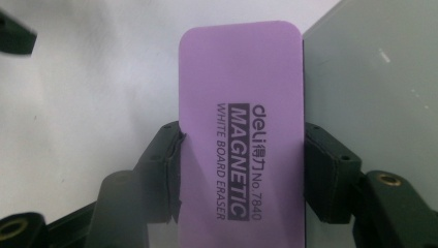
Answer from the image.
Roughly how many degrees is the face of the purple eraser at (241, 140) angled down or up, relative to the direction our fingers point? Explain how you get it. Normal (right, down, forward): (-0.16, -0.03, -0.99)
Fingers: (-0.01, -0.30, 0.96)
Result: 19 degrees up
